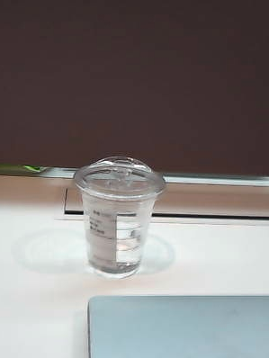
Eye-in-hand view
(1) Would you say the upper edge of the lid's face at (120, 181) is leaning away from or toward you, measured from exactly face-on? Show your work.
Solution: Normal (right, down, forward): x=0.07, y=-0.87, z=-0.48
Result: away
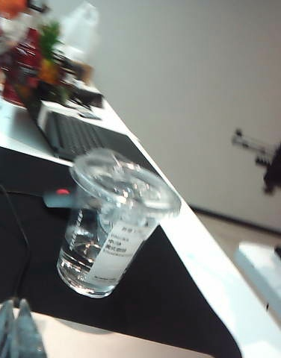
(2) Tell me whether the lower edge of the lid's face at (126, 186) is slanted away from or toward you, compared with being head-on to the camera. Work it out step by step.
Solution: Normal (right, down, forward): x=0.42, y=-0.80, z=-0.43
Result: toward
